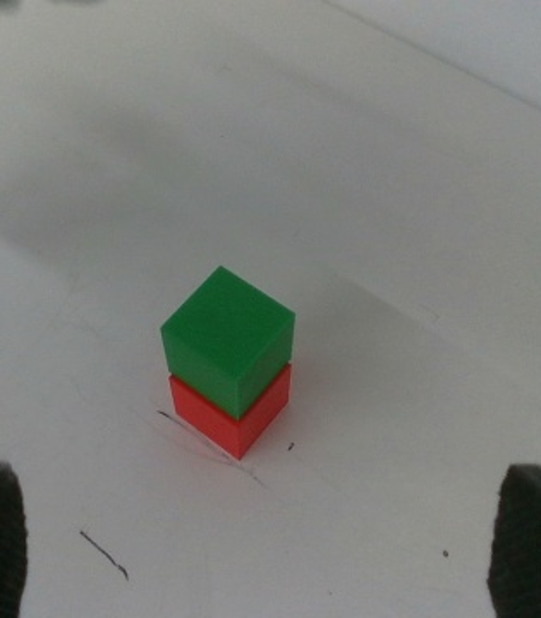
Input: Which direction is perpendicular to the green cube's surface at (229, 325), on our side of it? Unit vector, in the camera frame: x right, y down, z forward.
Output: (0.09, -0.39, -0.92)
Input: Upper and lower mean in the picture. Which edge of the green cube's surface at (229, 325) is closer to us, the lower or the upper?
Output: lower
